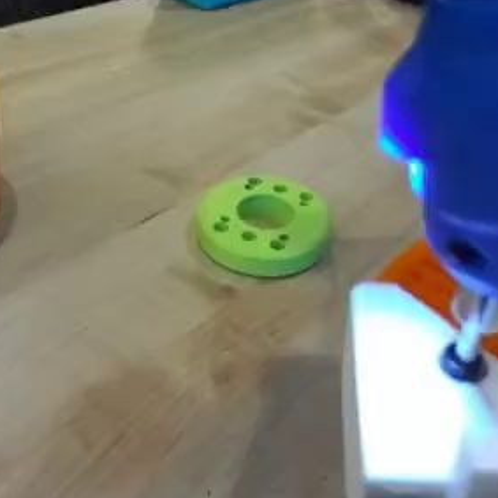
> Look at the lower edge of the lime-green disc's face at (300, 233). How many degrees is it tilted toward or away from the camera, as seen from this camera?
49° toward
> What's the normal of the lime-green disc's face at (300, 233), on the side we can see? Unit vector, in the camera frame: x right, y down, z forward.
[0.04, -0.74, -0.68]
